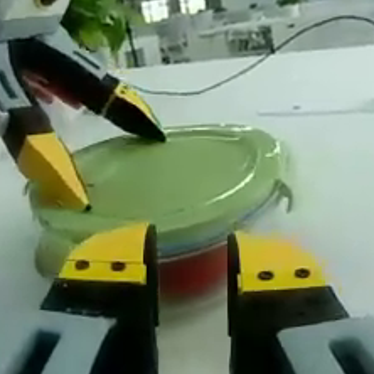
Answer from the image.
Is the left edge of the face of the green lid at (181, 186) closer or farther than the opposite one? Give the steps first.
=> Normal (right, down, forward): [-0.21, -0.88, -0.43]
Result: Farther
